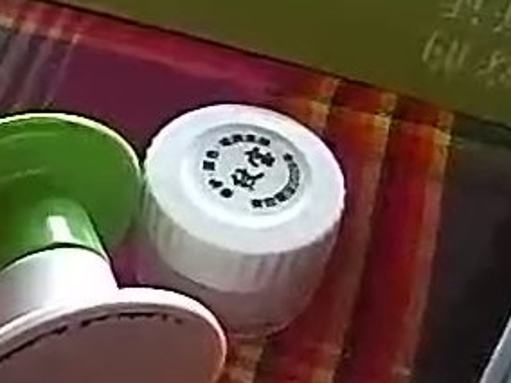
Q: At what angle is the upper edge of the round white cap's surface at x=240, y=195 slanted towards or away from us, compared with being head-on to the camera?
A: away by 42 degrees
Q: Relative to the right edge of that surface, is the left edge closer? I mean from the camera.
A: yes
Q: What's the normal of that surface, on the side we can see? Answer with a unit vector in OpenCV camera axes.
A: (0.16, -0.66, -0.73)
